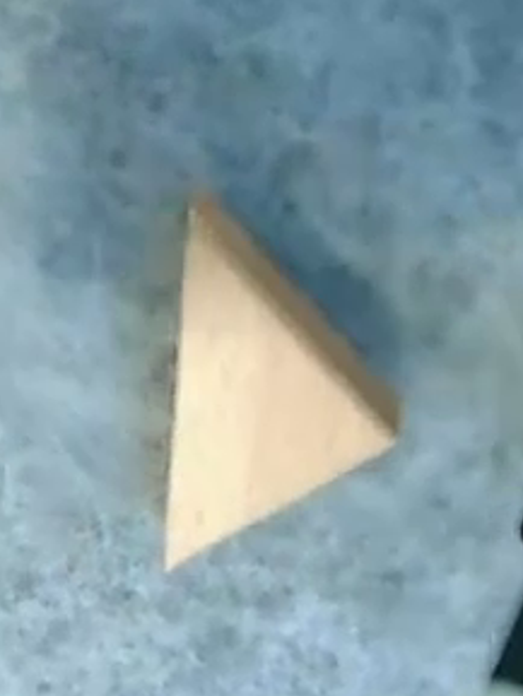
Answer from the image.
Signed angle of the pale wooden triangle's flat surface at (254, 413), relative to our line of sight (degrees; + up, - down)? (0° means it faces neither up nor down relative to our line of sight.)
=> -34
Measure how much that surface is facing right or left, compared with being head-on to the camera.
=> Left by 4 deg.
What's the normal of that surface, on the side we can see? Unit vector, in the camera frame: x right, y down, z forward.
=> (-0.04, 0.51, -0.86)
